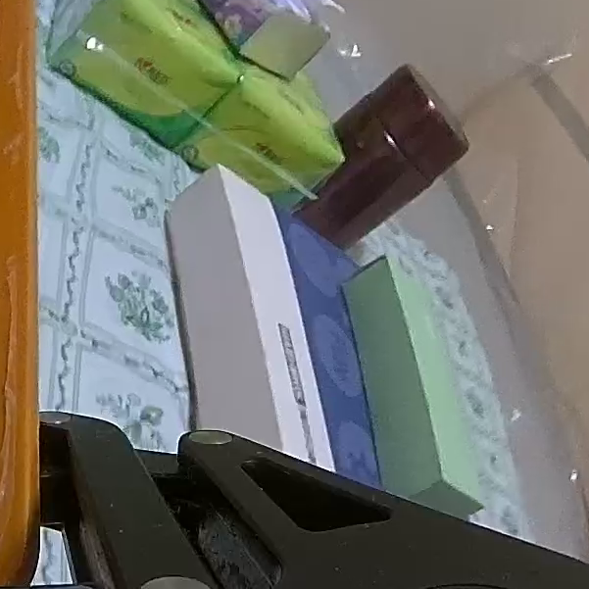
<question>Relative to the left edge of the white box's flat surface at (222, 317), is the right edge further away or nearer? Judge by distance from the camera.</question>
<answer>Nearer</answer>
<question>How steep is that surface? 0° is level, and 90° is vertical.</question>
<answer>79°</answer>
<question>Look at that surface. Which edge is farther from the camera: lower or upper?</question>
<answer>Upper</answer>
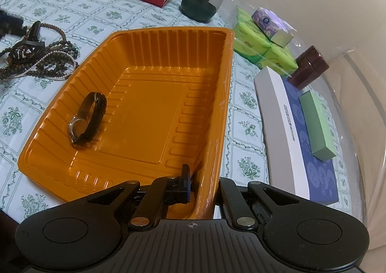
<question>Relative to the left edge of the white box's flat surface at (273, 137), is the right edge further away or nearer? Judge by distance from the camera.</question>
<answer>Nearer</answer>
